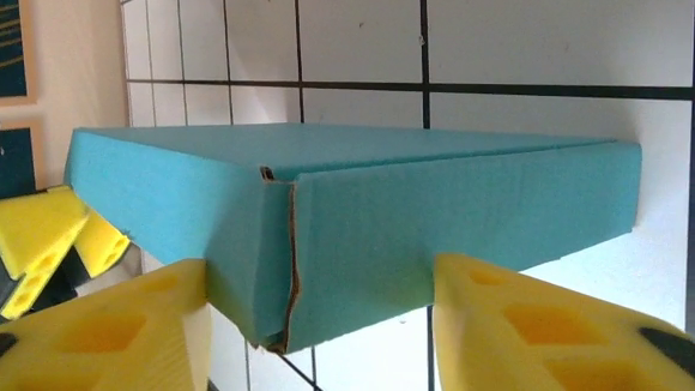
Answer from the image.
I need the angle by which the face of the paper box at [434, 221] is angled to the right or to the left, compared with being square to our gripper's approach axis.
36 degrees right
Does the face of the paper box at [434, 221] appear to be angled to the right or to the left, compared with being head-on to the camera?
right
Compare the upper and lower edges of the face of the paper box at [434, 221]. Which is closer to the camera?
upper
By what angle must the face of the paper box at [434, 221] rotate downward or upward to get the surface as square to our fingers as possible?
turn it 22 degrees down
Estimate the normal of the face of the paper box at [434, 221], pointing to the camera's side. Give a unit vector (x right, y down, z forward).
(0.61, 0.20, -0.77)
